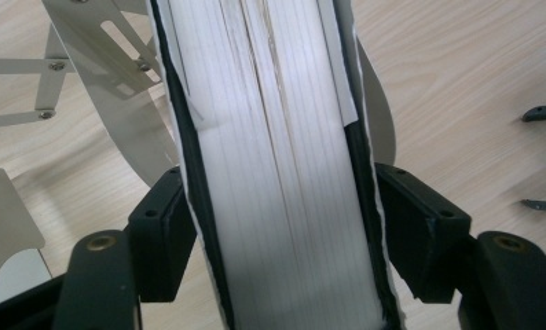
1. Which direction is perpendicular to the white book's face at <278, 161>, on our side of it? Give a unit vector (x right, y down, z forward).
[0.14, 0.00, -0.99]
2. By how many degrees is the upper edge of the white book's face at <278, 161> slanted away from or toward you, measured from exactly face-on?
0 deg
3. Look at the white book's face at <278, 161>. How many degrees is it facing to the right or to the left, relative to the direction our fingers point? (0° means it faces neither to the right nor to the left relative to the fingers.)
to the right by 5 deg
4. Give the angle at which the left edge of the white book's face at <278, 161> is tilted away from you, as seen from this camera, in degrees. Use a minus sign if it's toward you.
-9
